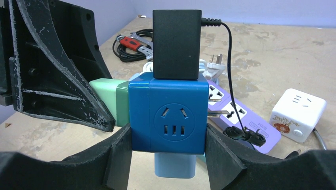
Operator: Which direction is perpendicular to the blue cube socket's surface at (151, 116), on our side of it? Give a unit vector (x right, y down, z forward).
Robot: [-0.11, 0.16, -0.98]
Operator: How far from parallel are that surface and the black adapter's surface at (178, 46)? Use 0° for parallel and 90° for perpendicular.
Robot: 3 degrees.
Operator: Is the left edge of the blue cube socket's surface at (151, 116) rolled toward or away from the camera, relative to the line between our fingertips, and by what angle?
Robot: 5 degrees away from the camera.
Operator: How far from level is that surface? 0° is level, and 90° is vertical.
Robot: 52 degrees.
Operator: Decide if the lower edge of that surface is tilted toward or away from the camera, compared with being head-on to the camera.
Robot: Away from the camera.
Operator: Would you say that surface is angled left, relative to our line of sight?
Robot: Yes.
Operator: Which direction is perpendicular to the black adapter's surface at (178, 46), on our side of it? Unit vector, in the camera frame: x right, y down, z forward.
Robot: [-0.07, 0.21, -0.98]
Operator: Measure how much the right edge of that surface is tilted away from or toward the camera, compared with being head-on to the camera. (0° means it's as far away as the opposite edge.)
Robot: 1 degree toward the camera.
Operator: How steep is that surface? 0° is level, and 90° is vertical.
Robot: 55 degrees.
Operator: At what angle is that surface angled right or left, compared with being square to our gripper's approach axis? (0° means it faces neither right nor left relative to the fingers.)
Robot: 4 degrees left.
